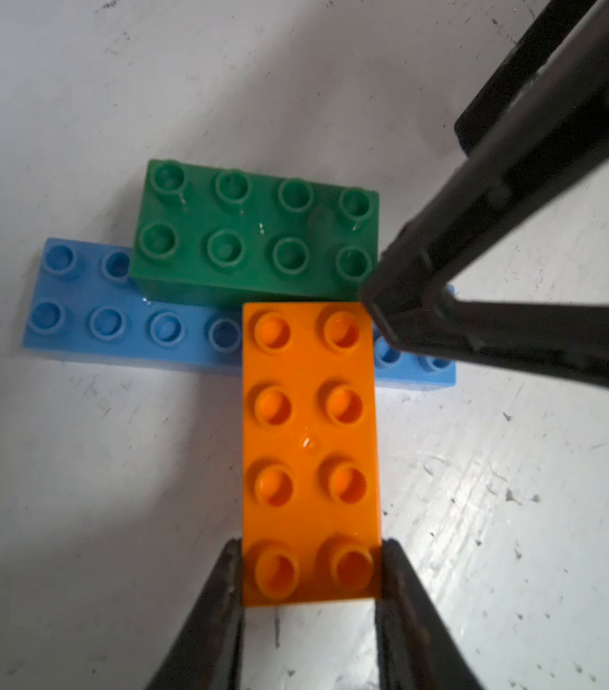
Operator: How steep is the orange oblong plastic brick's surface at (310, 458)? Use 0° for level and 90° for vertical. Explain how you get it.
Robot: Normal (right, down, forward): (0.07, -0.22, -0.97)
Up: (0.11, -0.21, -0.97)
Result: 3°
